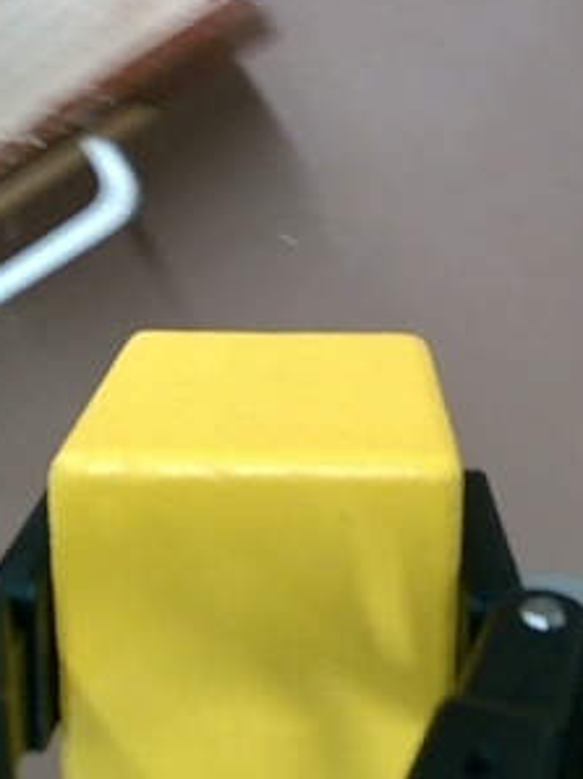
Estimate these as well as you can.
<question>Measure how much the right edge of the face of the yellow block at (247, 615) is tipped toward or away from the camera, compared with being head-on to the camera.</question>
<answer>6° toward</answer>
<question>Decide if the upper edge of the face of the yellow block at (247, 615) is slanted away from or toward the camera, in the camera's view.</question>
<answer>Toward</answer>
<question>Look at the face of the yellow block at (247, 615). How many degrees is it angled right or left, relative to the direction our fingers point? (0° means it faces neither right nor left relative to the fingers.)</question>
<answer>1° left</answer>
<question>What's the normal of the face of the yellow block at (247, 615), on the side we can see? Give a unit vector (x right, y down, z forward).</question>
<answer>x=-0.06, y=0.31, z=-0.95</answer>
